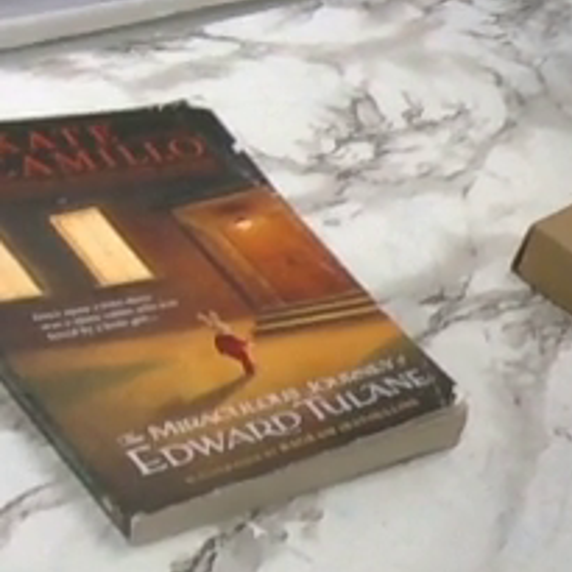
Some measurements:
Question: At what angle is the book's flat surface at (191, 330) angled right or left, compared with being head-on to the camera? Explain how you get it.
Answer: Normal (right, down, forward): (0.11, -0.75, -0.65)
Result: 5° right.

